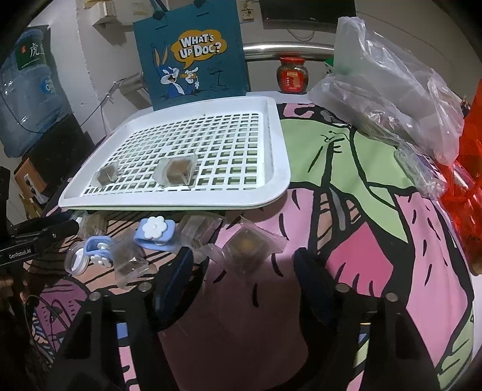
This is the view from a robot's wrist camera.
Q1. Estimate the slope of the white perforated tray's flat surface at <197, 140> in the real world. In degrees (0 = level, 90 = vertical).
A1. 1 degree

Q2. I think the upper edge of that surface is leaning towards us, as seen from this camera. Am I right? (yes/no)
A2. no

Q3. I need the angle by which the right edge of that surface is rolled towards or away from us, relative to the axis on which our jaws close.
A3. towards by 7 degrees

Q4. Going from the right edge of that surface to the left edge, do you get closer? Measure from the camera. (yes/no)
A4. no

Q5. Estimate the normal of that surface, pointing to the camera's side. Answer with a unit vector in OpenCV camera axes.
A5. [-0.12, -0.69, -0.71]

